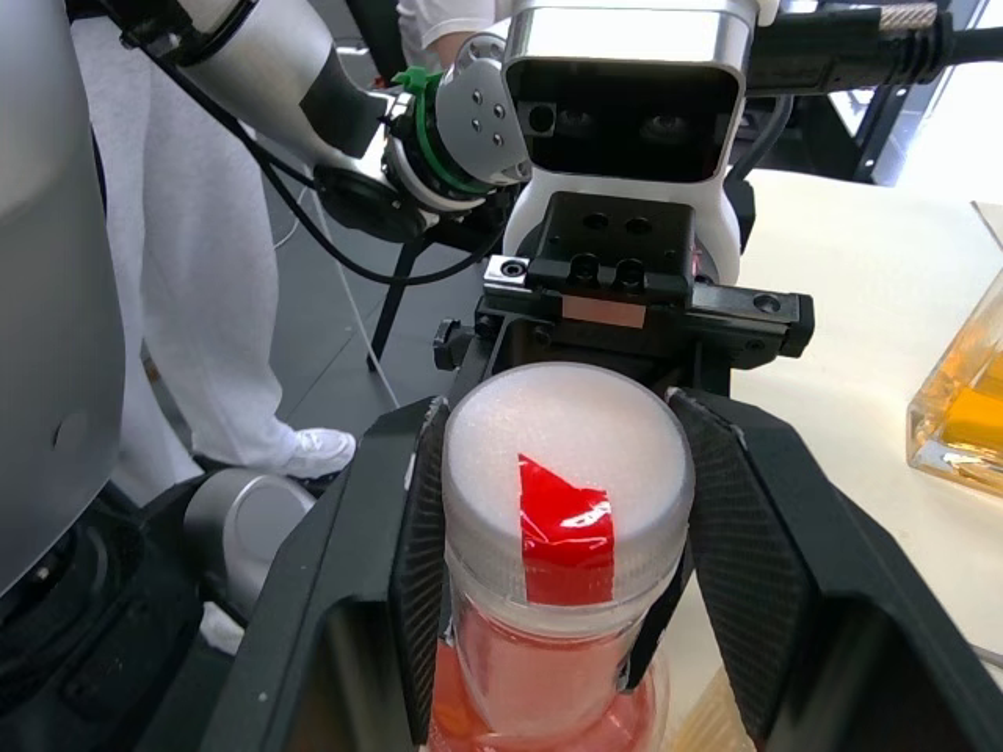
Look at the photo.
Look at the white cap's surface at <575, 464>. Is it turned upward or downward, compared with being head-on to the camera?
Upward
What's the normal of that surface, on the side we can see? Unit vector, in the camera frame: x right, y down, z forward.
(0.00, -0.78, -0.63)
